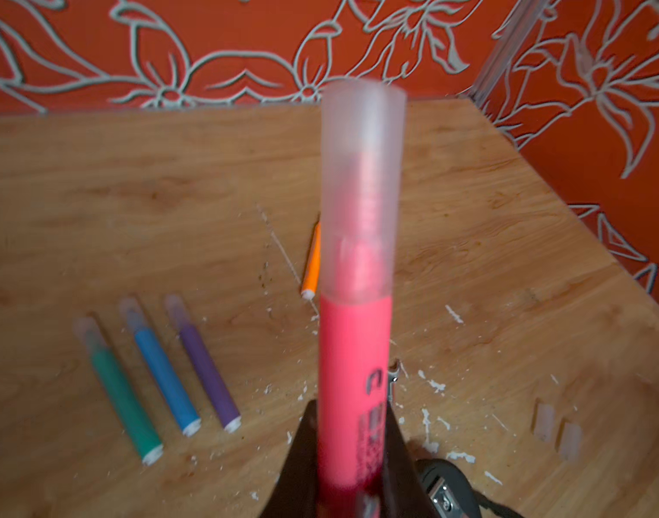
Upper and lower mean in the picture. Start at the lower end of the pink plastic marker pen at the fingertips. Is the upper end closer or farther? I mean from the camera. Closer.
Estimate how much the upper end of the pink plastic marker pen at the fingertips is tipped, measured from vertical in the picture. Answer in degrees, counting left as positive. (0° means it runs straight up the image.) -1
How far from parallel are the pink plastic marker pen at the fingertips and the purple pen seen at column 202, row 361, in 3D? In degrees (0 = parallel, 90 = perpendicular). 51 degrees.
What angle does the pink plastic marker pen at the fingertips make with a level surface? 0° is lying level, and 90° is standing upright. 44 degrees.
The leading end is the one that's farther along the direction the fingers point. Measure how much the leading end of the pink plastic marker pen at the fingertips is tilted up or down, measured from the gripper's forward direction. 75 degrees up.
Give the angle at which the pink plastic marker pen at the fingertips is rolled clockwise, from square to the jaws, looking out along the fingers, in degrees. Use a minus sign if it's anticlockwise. 0
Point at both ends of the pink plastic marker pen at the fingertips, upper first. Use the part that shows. column 359, row 80 and column 352, row 517
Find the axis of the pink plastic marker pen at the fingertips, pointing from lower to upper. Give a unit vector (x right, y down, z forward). (0.00, -0.97, -0.22)
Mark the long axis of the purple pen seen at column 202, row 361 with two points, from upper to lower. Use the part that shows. column 169, row 294 and column 236, row 429
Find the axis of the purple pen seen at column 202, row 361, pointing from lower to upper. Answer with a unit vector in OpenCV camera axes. (-0.60, -0.72, 0.35)
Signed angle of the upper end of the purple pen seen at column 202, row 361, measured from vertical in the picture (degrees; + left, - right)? 26
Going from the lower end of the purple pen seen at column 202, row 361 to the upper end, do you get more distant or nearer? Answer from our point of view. More distant.
